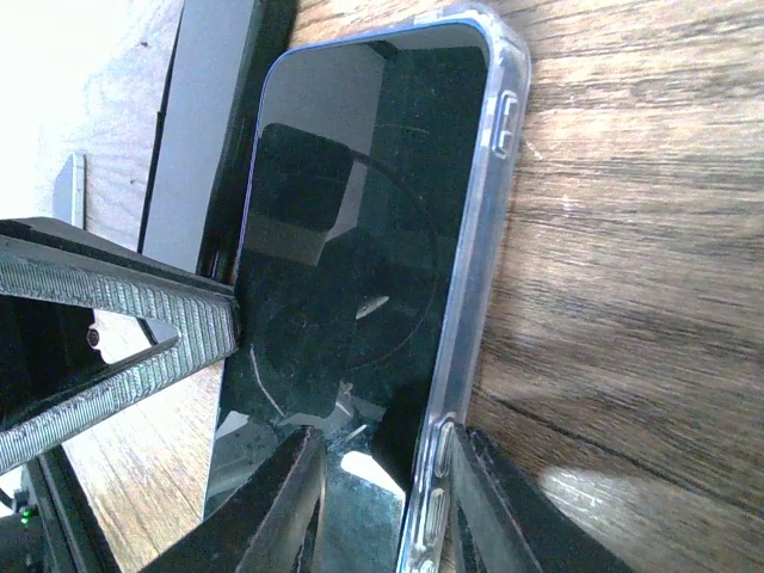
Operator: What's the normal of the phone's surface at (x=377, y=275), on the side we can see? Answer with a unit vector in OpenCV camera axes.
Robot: (-0.63, -0.03, -0.78)
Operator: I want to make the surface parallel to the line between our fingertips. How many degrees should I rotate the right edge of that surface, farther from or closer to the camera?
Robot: turn it 38° farther from the camera
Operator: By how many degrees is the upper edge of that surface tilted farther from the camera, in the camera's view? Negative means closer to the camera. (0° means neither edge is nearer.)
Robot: 4
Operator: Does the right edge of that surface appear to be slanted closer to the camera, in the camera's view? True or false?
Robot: true
